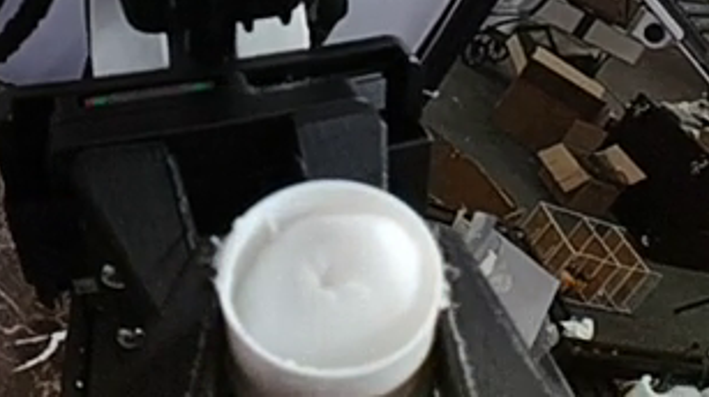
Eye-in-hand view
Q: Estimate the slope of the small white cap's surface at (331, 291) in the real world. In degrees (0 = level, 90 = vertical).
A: 52 deg.
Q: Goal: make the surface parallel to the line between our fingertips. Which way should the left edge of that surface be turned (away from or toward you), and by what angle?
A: Turn it toward me by 1 deg.
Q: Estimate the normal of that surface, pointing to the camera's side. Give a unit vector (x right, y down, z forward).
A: x=0.01, y=-0.23, z=-0.97
